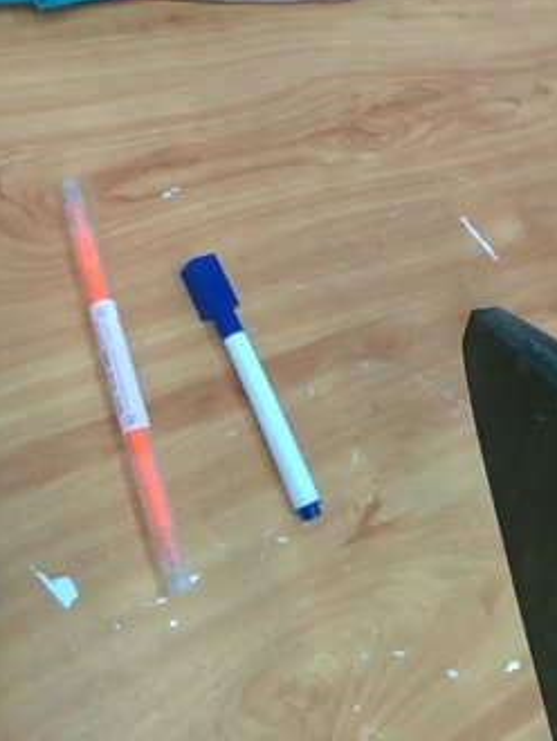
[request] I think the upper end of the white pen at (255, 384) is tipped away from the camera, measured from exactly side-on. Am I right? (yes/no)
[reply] Yes.
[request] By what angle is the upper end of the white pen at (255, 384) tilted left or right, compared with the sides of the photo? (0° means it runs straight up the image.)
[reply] 24 degrees left.
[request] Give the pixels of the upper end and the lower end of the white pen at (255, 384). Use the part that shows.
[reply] (197, 257) and (316, 518)
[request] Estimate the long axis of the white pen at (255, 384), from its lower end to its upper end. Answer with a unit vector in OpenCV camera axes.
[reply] (-0.42, -0.89, 0.18)
